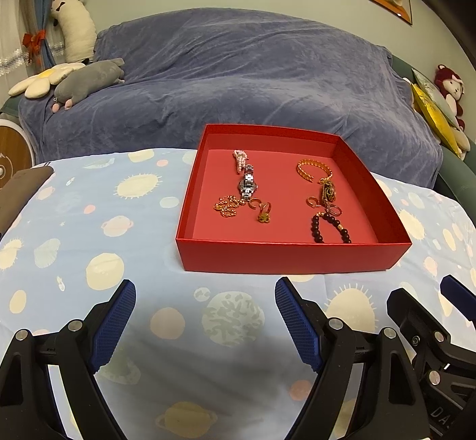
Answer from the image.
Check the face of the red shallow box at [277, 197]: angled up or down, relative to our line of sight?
up
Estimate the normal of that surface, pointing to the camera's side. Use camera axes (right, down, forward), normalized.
(0.05, -0.67, -0.74)
